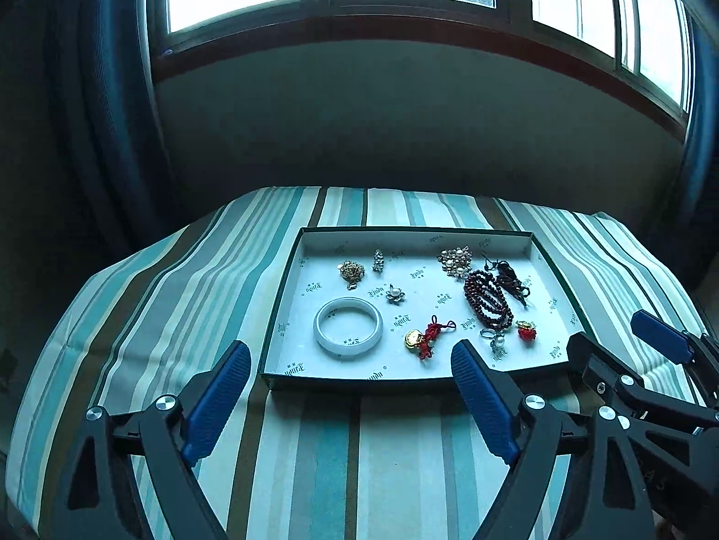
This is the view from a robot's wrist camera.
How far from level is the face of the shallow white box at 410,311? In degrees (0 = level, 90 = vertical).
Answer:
0°
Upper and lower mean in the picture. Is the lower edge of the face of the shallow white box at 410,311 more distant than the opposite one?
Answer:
Nope
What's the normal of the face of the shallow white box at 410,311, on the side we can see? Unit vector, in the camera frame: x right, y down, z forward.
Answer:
[-0.01, -0.74, -0.67]
